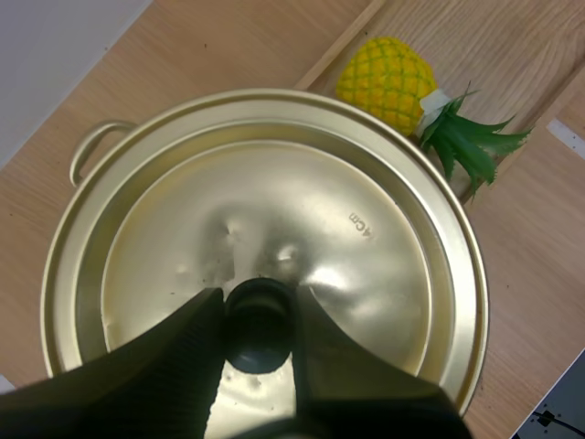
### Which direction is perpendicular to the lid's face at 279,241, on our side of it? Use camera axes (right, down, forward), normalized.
(-0.04, 0.02, -1.00)

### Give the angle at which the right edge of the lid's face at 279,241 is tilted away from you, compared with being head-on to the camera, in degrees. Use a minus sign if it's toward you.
-5

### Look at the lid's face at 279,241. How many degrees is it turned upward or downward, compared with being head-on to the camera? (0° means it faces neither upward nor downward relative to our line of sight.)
5 degrees down

